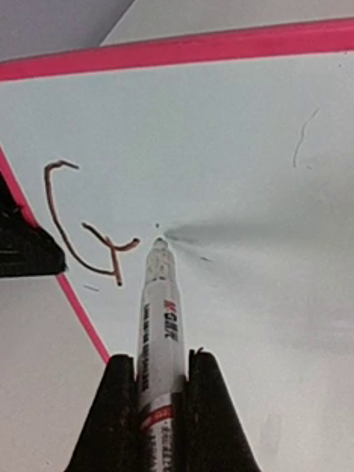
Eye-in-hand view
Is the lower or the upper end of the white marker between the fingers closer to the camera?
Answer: Lower
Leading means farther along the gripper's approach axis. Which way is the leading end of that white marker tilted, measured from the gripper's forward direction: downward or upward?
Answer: Down
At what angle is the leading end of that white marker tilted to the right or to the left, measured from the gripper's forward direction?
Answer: 1° right
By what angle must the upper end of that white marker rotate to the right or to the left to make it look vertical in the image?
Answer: Turn it 2° left
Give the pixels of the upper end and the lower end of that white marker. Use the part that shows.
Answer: 164,239 and 158,471
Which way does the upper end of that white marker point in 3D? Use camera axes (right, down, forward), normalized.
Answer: [-0.01, -0.39, 0.92]
